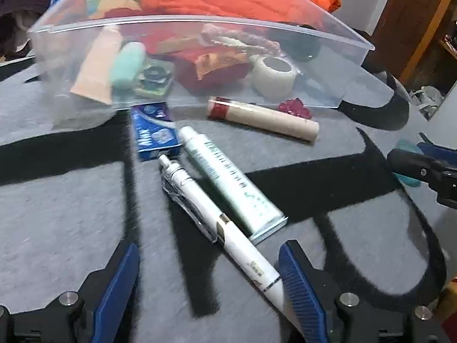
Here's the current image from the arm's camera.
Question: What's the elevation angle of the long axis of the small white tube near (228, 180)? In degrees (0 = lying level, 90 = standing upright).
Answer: 2°

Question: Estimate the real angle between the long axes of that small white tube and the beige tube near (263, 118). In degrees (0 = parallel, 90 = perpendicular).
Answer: 43°

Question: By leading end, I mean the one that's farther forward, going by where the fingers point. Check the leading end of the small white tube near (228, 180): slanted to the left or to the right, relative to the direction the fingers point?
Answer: left

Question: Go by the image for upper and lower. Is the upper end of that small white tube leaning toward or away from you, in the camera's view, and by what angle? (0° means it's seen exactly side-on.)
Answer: away by 24°

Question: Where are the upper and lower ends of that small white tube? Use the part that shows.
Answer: (182, 127) and (274, 234)

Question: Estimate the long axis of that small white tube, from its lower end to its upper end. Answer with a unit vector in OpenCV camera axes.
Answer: (-0.60, -0.69, 0.41)

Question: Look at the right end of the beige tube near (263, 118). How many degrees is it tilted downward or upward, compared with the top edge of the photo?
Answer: down by 15°

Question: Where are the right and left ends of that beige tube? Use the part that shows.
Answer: (318, 133) and (207, 104)

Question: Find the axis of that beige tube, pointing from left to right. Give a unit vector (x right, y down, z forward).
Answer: (0.97, 0.24, 0.03)

